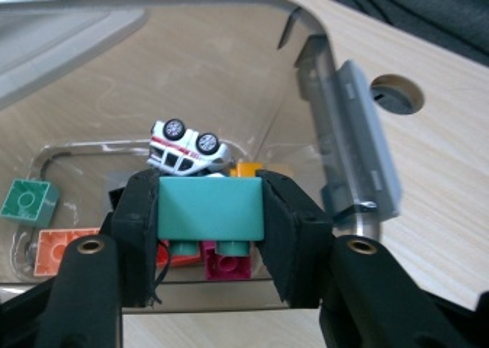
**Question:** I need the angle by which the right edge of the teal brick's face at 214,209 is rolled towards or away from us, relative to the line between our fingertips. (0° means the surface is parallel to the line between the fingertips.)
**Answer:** Towards by 1°

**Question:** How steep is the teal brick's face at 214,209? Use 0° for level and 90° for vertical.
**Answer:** 11°

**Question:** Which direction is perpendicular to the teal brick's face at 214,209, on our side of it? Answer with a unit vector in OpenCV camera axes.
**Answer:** (0.18, -0.24, -0.95)

